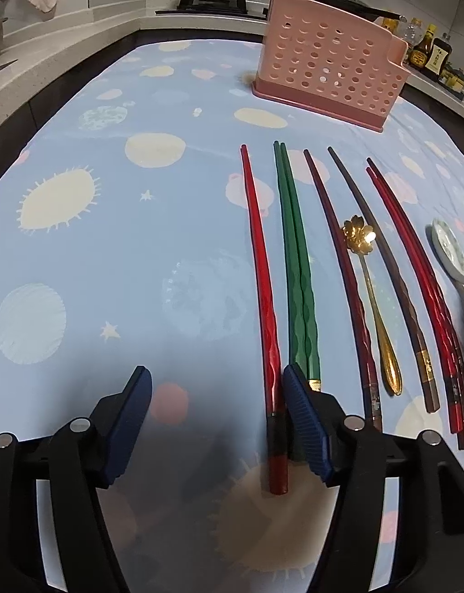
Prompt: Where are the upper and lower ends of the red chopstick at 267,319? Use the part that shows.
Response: 243,144 and 278,494

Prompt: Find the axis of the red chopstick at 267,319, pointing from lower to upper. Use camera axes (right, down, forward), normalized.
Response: [-0.05, -0.89, 0.45]

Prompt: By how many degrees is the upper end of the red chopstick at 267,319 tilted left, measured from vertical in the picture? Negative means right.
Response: 6

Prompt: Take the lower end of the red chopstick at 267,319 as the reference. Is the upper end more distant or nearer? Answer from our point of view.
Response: more distant

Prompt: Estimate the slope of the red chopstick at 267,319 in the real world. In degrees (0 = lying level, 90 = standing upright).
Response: 0°

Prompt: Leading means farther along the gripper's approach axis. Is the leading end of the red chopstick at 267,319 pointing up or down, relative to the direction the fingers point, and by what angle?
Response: up by 47°

